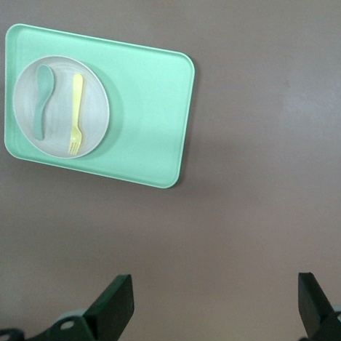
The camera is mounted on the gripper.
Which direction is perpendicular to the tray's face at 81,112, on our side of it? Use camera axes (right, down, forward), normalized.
(-0.29, 0.15, -0.95)
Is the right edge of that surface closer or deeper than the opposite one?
closer
